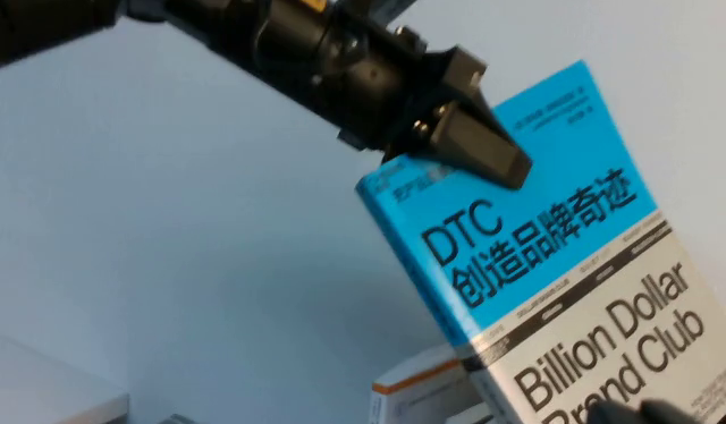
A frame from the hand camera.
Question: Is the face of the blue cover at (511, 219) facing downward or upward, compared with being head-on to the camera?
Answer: Upward.

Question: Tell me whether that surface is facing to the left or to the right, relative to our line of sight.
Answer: To the right.

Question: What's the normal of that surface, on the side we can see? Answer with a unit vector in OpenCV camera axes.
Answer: [0.45, -0.27, -0.85]

